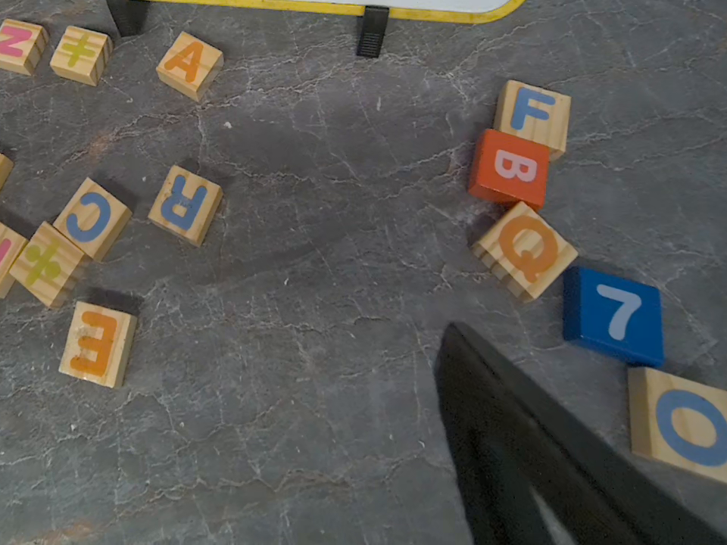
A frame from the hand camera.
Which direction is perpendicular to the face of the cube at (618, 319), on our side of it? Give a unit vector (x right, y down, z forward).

(0.14, -0.18, -0.97)

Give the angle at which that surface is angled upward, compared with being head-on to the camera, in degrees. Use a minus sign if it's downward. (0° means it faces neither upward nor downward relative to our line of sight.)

11

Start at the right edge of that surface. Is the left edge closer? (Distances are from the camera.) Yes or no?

Yes

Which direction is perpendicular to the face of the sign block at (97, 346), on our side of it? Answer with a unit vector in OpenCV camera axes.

(0.15, -0.20, -0.97)

